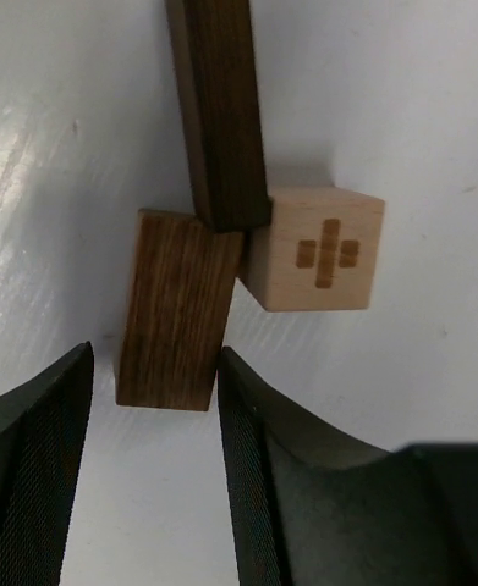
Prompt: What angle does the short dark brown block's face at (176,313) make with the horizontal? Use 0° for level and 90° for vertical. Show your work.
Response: Normal (right, down, forward): x=0.24, y=0.27, z=-0.93
Up: x=0.25, y=0.32, z=-0.91
Result: 3 deg.

